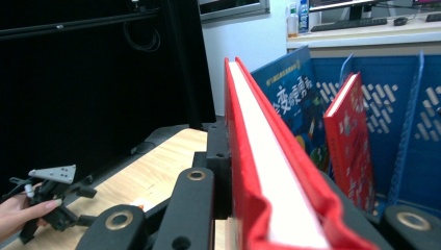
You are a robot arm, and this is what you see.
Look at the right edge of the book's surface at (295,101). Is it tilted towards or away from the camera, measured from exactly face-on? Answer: away from the camera
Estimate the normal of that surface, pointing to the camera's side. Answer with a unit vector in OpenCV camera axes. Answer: [0.69, -0.03, -0.72]
